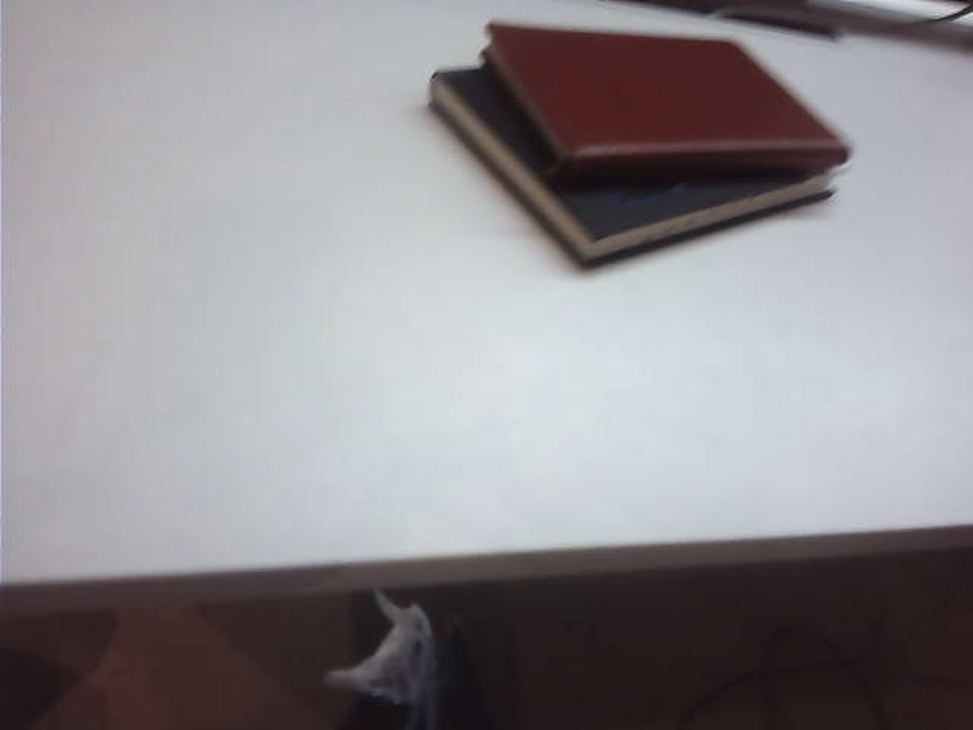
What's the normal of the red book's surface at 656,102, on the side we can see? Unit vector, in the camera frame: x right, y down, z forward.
x=0.20, y=-0.62, z=-0.76
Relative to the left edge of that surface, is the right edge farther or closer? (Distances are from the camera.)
Farther
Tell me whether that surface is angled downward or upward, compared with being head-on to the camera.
Up
